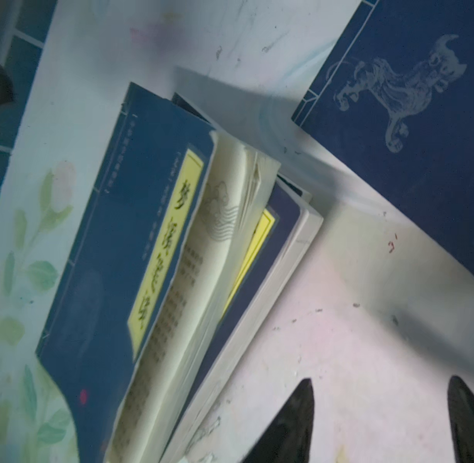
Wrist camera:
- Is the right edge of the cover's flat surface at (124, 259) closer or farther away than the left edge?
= Closer.
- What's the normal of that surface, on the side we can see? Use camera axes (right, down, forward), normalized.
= (-0.79, -0.08, -0.61)
